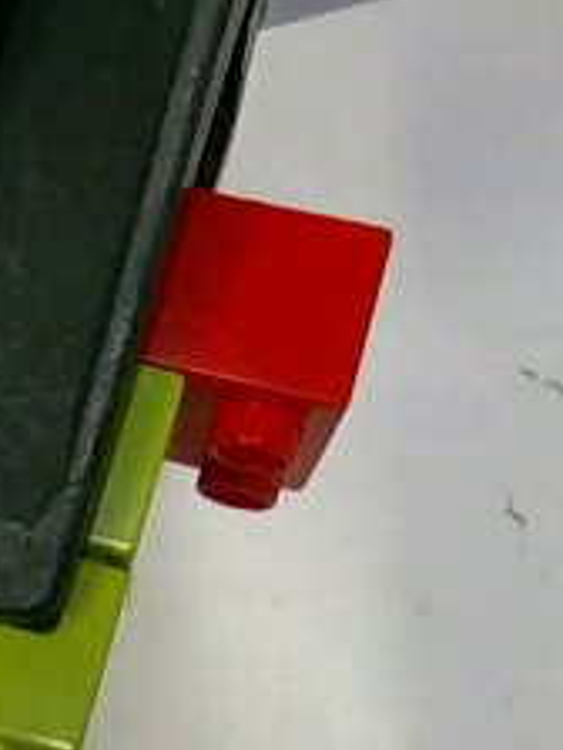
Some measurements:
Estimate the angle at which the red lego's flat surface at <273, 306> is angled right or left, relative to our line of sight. 7° right
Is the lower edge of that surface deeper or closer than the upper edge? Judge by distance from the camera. closer
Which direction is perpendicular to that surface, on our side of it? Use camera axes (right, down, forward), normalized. [0.13, -0.32, -0.94]
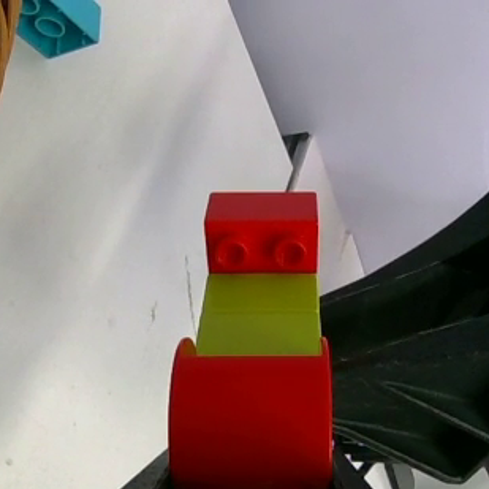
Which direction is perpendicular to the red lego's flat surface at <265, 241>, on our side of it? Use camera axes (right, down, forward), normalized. [-0.12, 0.31, -0.94]
